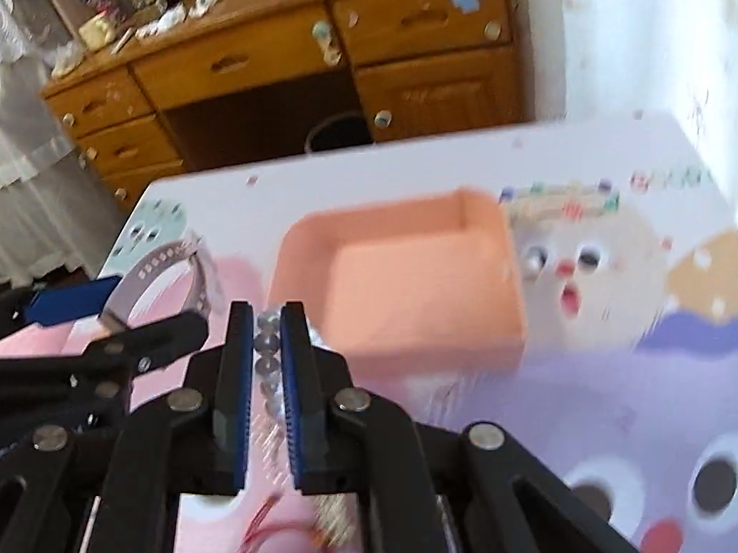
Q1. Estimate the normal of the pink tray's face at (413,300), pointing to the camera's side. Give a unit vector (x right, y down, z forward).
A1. (-0.23, -0.57, -0.79)

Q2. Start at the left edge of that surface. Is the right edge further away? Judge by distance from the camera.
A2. no

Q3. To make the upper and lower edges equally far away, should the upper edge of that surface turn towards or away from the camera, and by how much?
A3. turn it towards the camera by 32°

